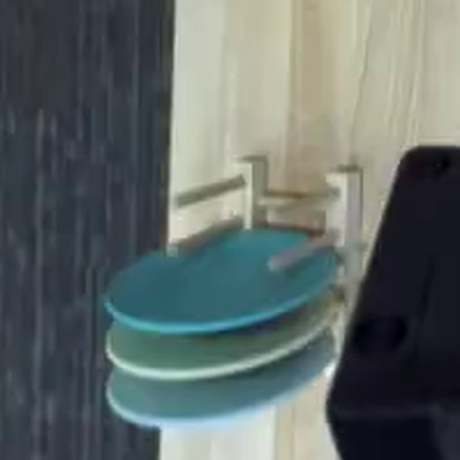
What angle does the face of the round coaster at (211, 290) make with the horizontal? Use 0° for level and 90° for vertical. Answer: 81 degrees
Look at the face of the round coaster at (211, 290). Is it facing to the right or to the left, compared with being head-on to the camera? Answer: to the left
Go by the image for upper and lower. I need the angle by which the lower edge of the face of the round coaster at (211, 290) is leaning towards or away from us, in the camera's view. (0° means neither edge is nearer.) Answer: towards us by 63 degrees
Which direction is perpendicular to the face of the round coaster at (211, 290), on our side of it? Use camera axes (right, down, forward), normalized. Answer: (-0.09, -0.91, -0.40)
